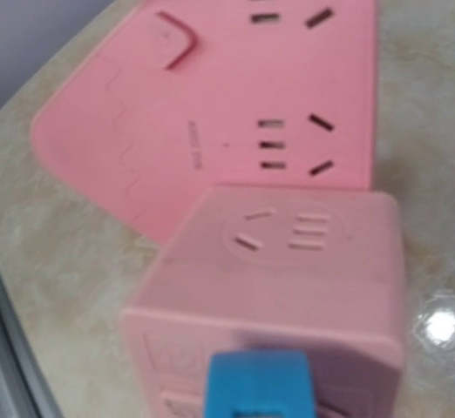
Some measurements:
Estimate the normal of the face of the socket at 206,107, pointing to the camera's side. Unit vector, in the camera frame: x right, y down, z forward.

x=-0.29, y=0.46, z=-0.84

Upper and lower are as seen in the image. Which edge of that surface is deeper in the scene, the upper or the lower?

lower

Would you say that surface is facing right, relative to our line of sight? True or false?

false

